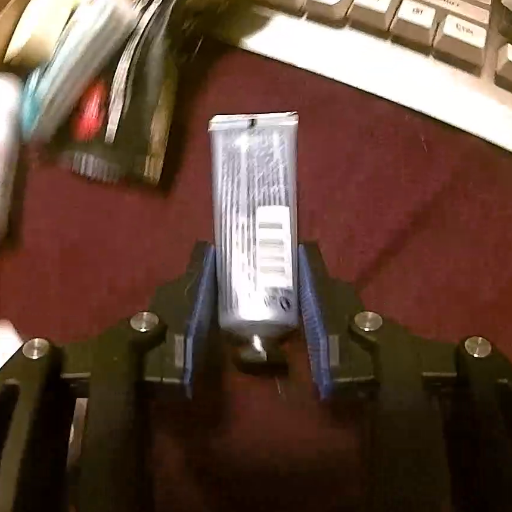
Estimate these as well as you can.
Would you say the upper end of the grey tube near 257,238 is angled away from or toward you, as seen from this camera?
Away.

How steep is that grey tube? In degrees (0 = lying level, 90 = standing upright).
2 degrees.

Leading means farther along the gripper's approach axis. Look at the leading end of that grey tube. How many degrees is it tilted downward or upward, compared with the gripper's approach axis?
Up by 44 degrees.

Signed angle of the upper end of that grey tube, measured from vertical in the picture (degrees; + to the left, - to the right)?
0

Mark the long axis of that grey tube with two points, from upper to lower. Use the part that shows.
257,113 and 256,362

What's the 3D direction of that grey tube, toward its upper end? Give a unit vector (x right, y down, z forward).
[0.00, -0.96, 0.27]

